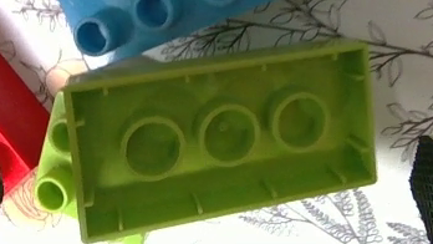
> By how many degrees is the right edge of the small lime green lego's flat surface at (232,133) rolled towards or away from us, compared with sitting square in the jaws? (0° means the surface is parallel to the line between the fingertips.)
away from us by 9 degrees
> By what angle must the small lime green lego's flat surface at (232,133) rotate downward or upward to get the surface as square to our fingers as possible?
turn it downward by 21 degrees
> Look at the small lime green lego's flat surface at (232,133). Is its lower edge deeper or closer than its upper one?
deeper
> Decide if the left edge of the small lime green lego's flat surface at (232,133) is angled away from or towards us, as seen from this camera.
towards us
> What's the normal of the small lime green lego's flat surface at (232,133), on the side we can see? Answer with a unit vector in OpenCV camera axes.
(0.18, 0.34, -0.92)
